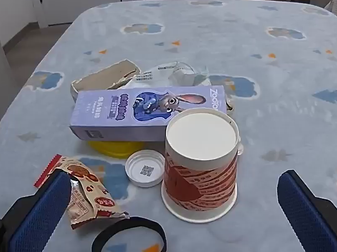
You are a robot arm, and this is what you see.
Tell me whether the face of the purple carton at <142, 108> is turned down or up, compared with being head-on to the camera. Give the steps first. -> Normal (right, down, forward): (-0.13, -0.49, -0.86)
Result: up
